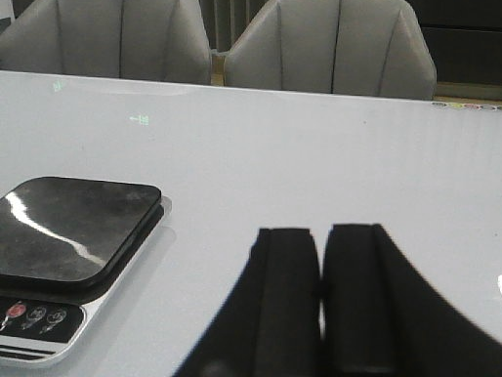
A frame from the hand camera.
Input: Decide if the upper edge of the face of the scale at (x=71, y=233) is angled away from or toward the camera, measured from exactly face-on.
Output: Away from the camera
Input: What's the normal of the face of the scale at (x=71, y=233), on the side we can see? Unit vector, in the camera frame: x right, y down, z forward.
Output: [-0.01, -0.87, -0.49]
